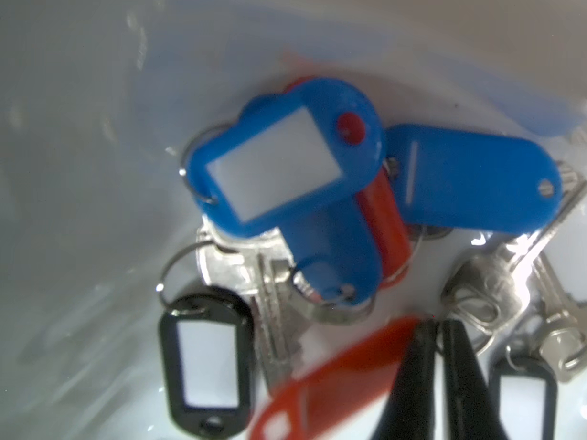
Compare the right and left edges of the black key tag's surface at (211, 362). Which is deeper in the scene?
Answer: left
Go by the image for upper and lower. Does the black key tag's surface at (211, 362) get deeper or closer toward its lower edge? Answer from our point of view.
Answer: deeper
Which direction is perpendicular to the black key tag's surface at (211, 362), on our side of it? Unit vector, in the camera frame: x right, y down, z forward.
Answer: [-0.28, 0.42, -0.87]
